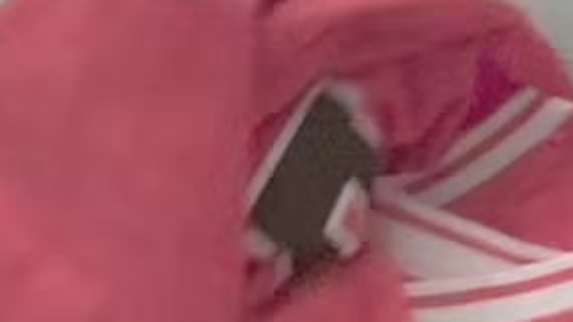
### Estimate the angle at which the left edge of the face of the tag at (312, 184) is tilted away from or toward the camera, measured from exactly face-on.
45° toward

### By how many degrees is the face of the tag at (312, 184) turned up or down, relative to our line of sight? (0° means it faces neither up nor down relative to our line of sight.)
2° down

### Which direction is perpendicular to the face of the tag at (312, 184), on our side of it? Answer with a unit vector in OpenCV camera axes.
(0.69, 0.02, -0.72)

